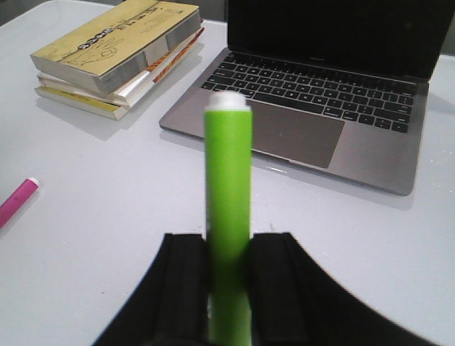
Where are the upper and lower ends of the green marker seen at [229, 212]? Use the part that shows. [228, 91] and [229, 345]
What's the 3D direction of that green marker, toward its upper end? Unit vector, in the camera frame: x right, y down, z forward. x=-0.01, y=-0.98, z=-0.19
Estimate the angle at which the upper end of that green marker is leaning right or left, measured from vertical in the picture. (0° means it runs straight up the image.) 0 degrees
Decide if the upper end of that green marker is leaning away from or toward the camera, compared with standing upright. Away
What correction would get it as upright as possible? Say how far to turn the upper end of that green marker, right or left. Turn it left by 9 degrees
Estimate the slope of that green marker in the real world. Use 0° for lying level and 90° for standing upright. 51 degrees
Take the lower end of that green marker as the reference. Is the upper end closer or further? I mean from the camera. Closer
